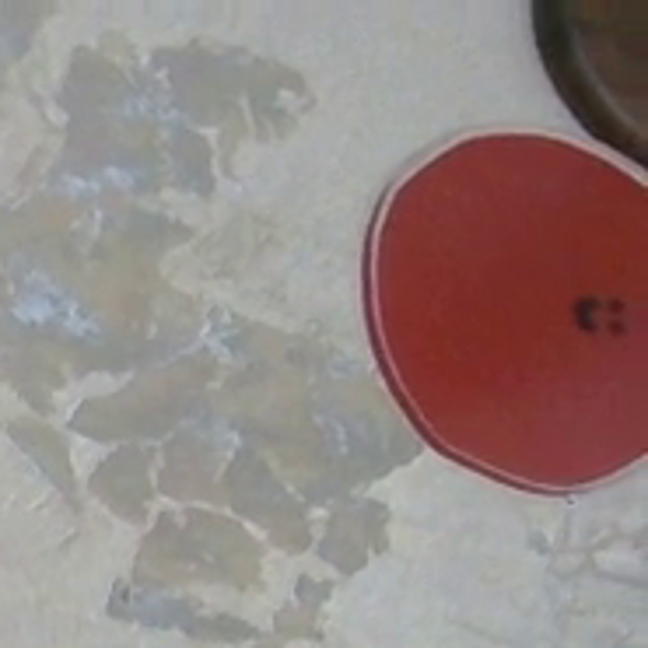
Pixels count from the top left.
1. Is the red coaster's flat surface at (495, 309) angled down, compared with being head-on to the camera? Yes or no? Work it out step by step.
Normal (right, down, forward): [0.60, -0.42, -0.68]
Result: No.
